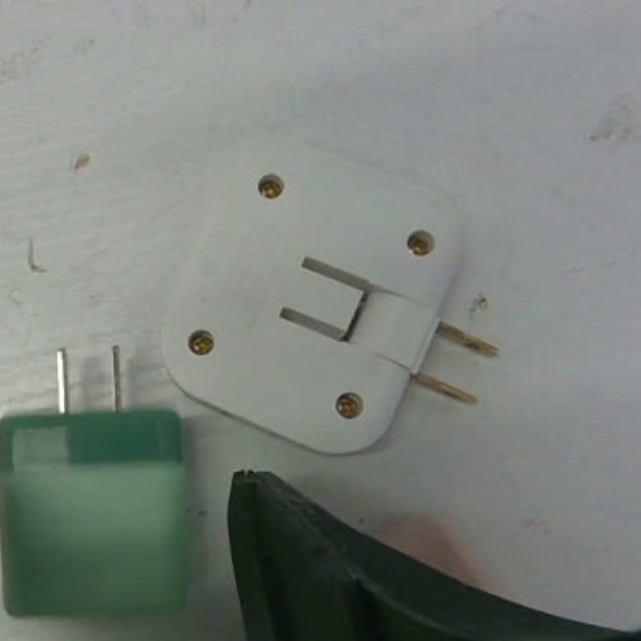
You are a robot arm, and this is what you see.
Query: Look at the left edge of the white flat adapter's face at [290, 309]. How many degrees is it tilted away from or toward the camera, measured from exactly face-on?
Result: 5 degrees toward the camera.
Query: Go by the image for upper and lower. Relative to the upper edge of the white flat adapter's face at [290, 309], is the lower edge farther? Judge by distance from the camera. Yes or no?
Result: No.
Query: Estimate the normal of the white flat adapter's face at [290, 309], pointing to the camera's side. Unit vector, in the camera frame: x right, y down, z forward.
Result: (0.13, -0.21, -0.97)
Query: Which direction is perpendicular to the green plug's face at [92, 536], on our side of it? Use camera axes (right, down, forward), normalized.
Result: (0.18, -0.09, -0.98)
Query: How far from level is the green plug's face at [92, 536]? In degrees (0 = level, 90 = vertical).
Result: 6 degrees.
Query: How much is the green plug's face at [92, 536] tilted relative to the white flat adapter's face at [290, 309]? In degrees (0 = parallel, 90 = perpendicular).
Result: 8 degrees.
